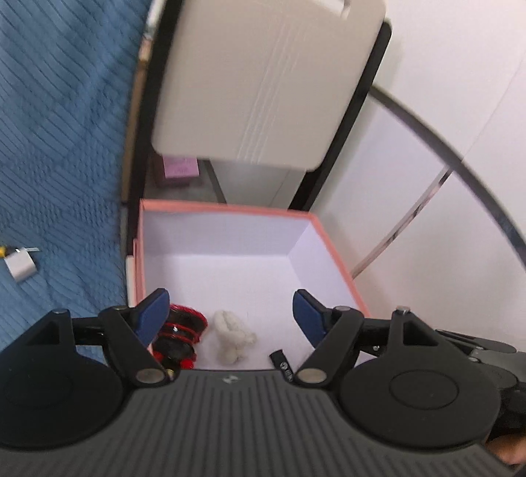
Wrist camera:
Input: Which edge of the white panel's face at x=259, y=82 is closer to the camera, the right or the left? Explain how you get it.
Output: Normal (right, down, forward): (0.42, 0.70, -0.59)
Result: left
